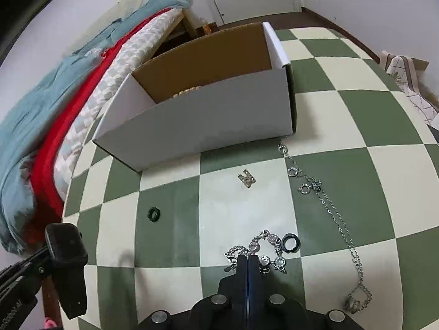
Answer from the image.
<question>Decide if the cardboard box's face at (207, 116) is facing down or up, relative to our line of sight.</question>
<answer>Down</answer>
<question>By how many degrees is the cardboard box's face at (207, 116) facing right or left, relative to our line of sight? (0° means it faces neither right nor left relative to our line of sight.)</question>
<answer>Left by 4°</answer>
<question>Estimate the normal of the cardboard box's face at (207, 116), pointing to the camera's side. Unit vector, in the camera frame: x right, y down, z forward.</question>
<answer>x=0.00, y=0.85, z=-0.53</answer>
